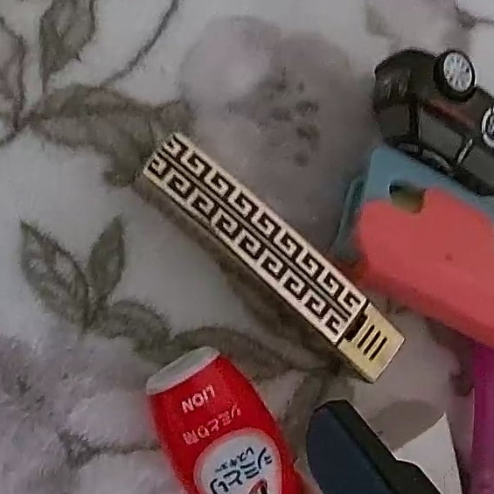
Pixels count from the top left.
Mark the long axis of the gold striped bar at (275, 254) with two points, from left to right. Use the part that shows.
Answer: (155, 149) and (388, 364)
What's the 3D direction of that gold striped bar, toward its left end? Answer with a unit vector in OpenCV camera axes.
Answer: (-0.74, -0.66, -0.13)
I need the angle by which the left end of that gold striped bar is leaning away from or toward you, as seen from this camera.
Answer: Toward by 11°.
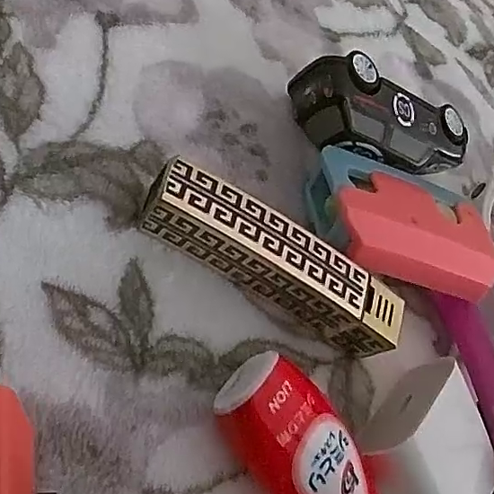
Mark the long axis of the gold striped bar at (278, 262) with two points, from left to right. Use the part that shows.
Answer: (152, 188) and (396, 346)
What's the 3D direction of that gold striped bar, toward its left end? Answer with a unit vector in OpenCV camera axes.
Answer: (-0.83, -0.47, -0.29)
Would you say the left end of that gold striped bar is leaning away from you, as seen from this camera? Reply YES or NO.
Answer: NO
